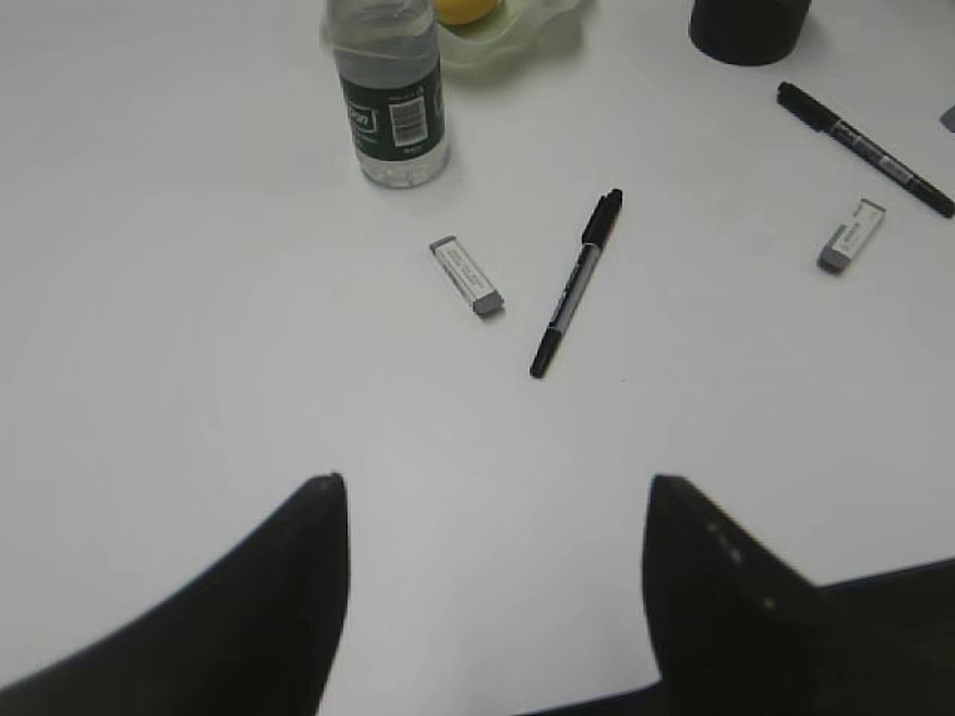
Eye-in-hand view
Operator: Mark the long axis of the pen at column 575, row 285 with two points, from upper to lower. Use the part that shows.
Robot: column 616, row 188 and column 536, row 378
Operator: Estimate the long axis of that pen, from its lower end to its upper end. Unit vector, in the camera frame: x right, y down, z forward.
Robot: [0.38, -0.80, 0.46]
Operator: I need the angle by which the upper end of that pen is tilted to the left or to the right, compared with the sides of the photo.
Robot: To the right by 23 deg
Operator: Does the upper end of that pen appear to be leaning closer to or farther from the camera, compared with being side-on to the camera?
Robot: Farther from the camera
